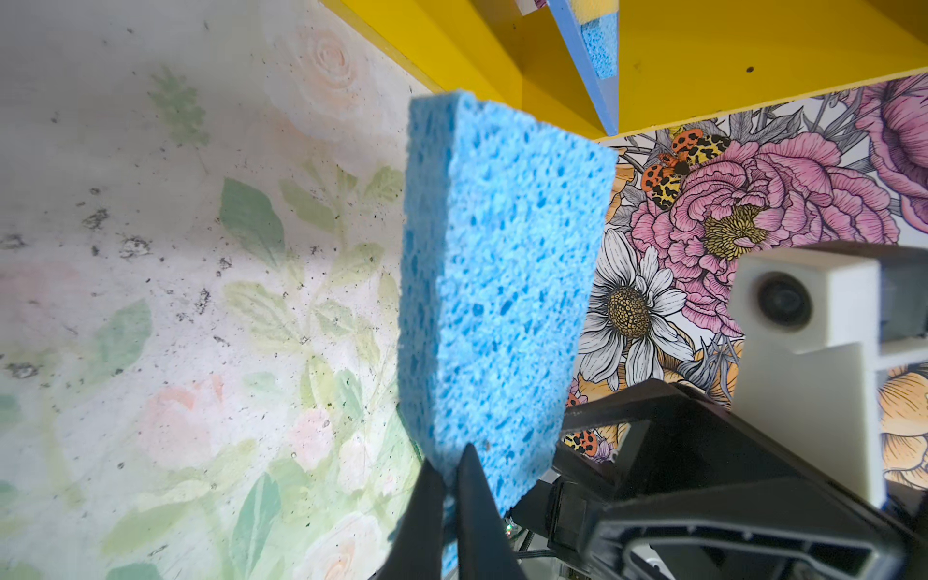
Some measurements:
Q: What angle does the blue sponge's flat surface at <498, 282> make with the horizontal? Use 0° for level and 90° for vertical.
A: 21 degrees.
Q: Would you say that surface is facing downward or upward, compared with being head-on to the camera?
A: Downward.
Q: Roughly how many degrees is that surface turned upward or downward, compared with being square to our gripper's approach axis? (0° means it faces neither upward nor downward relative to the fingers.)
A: 8 degrees upward.
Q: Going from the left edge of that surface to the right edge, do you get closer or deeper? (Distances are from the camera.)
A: Deeper.
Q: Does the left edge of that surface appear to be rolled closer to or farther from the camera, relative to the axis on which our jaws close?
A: Closer to the camera.
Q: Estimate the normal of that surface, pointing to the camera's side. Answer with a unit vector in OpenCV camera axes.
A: (0.65, 0.27, -0.71)
